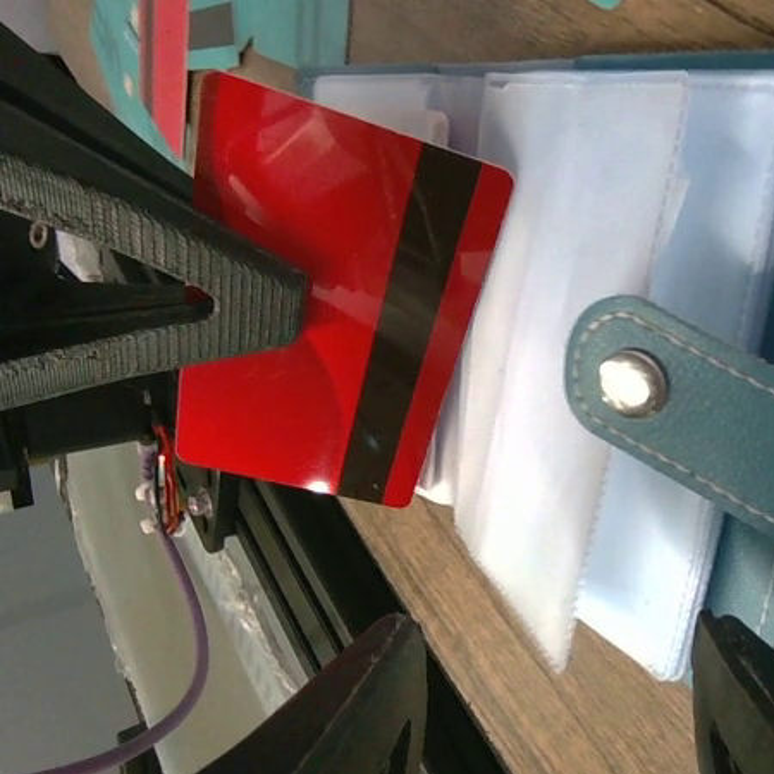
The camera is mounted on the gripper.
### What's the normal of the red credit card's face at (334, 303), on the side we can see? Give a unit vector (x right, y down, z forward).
[-0.15, 0.44, -0.89]

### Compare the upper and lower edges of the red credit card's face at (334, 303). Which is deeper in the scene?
lower

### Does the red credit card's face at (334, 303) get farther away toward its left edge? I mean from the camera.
yes

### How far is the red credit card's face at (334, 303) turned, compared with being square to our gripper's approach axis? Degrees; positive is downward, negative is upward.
3

